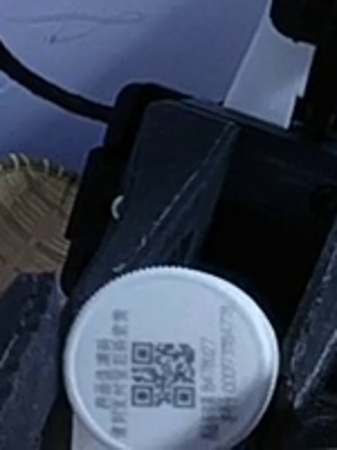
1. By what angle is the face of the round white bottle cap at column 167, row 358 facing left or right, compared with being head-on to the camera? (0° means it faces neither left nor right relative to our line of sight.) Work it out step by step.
Normal (right, down, forward): x=-0.08, y=-0.17, z=-0.98
Result: Left by 5°
